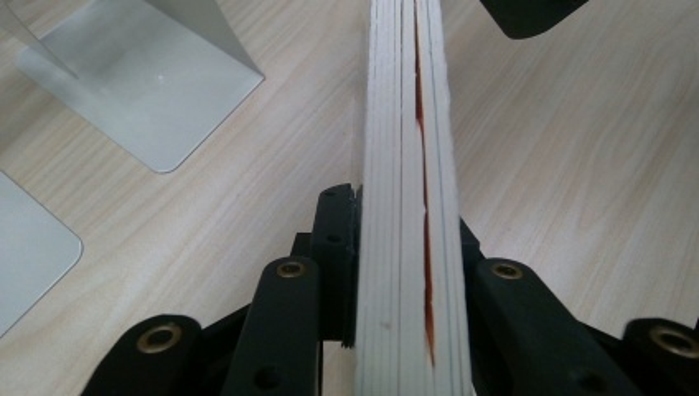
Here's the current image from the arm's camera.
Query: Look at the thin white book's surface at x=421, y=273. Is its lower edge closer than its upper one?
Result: Yes
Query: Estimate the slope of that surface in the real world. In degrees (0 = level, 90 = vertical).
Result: 9 deg
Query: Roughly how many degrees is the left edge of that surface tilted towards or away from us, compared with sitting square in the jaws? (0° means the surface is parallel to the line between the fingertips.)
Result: Towards by 3 deg
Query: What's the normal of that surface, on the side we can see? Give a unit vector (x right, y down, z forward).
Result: x=0.05, y=-0.49, z=-0.87
